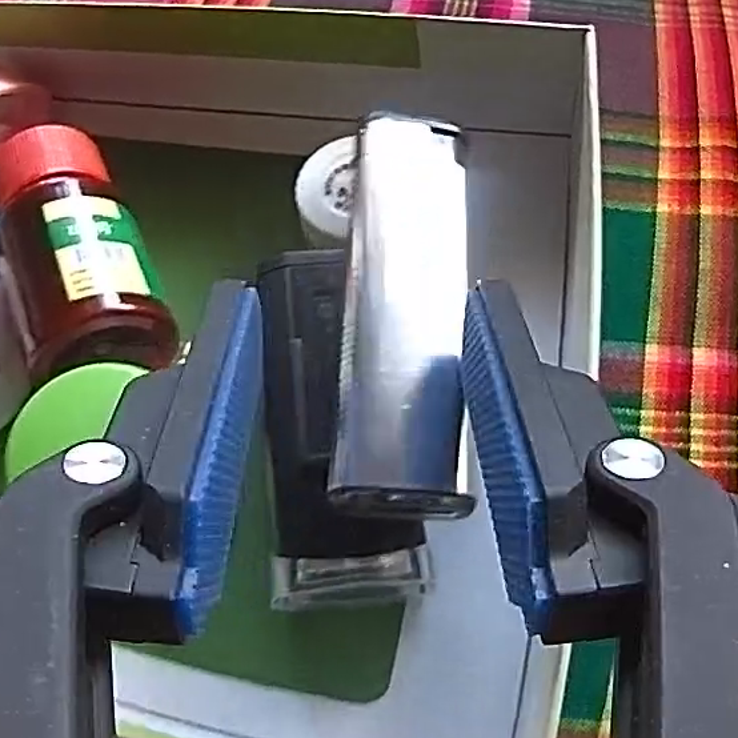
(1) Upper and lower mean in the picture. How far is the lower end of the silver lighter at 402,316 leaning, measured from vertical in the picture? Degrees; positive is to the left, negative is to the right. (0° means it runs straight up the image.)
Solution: 3
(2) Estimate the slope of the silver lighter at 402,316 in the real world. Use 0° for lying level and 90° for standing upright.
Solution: 3 degrees.
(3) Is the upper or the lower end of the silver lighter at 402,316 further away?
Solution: Upper.
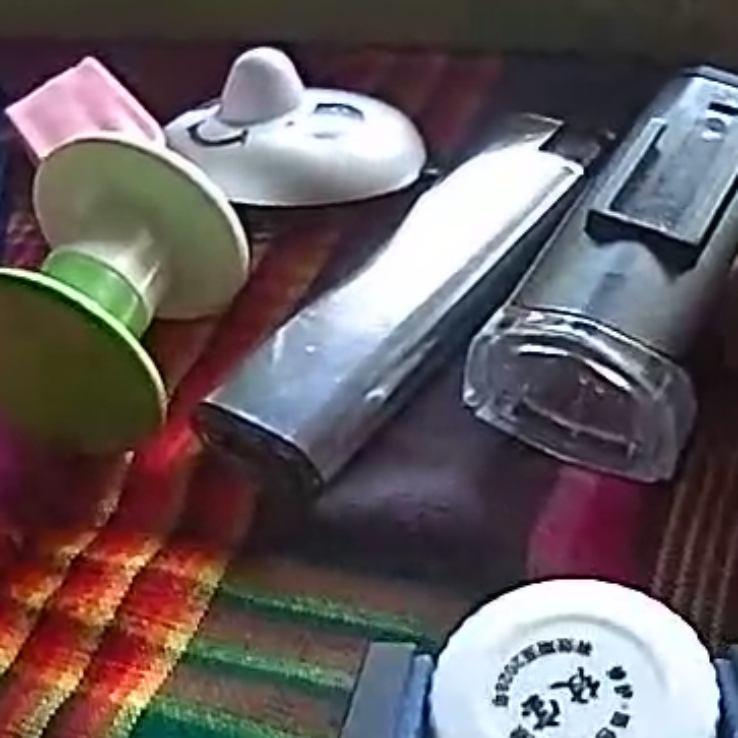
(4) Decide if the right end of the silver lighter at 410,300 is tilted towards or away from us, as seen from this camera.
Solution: Away.
